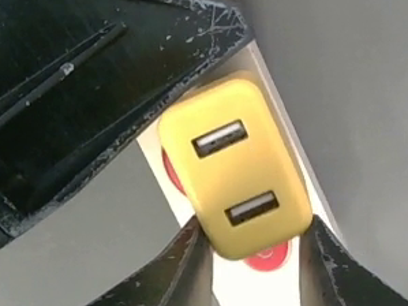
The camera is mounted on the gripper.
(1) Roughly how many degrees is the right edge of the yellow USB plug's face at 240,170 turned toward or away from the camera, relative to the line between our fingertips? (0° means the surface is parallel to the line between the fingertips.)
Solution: 3 deg away from the camera
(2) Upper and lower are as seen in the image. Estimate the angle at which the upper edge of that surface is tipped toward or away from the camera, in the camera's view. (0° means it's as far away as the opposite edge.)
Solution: 10 deg toward the camera
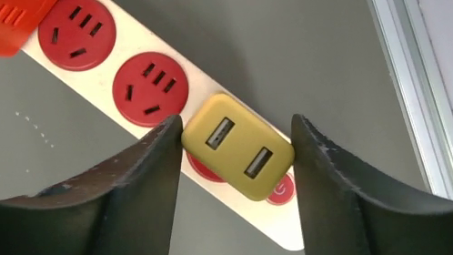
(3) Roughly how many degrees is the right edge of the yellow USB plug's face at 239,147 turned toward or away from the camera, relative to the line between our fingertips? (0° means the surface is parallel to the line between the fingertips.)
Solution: 2 deg away from the camera
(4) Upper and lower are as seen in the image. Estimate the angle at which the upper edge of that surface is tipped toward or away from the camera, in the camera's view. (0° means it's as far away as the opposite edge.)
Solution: 8 deg toward the camera
